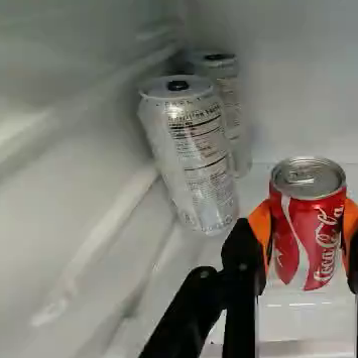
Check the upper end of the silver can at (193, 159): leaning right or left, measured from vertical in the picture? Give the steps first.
Ends: upper (168, 75); lower (216, 234)
Result: Left.

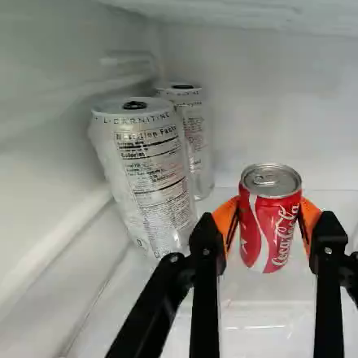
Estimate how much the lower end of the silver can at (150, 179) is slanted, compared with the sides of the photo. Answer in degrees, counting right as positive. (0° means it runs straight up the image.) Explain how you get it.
Ends: lower (168, 256); upper (132, 97)
Result: 13

